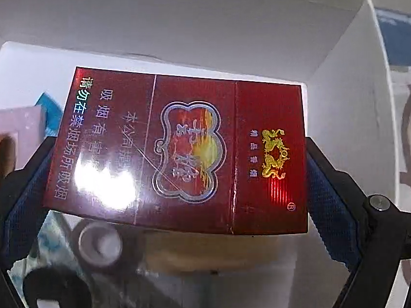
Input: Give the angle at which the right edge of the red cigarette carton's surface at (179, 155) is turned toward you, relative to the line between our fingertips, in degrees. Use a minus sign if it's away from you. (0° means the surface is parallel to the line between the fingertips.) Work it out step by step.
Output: Normal (right, down, forward): (0.07, -0.24, -0.97)
Line between the fingertips: (1.00, -0.01, 0.09)
Result: 1
